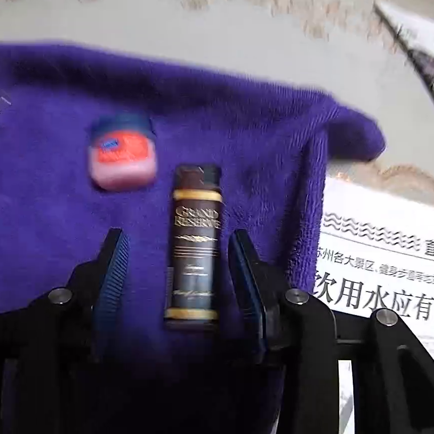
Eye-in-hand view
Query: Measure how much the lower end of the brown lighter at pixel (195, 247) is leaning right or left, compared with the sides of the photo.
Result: 3° left
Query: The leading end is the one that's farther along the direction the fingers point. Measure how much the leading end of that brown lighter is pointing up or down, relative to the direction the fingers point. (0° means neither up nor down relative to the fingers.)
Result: 45° up
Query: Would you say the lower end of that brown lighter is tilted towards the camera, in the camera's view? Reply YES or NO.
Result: YES
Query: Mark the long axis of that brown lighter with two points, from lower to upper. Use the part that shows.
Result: (191, 330) and (198, 163)
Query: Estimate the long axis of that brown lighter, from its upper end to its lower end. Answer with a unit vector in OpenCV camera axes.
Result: (-0.01, 0.94, -0.34)
